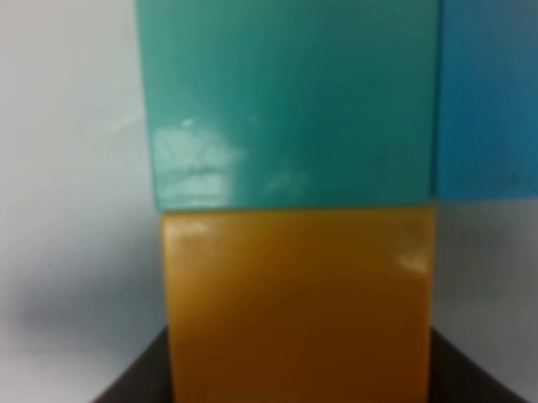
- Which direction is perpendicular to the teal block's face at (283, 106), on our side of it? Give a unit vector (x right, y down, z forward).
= (-0.04, 0.21, -0.98)
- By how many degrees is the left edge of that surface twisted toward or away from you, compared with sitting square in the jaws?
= 4° away
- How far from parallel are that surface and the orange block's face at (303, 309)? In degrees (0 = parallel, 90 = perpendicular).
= 2°
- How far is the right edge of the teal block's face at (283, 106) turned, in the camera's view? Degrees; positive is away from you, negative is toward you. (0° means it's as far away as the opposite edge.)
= 0
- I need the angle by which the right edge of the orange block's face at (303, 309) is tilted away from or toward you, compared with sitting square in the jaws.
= 3° toward
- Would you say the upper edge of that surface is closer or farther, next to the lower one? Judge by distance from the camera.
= closer
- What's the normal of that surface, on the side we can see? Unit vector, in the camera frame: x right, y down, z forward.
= (-0.02, 0.20, -0.98)
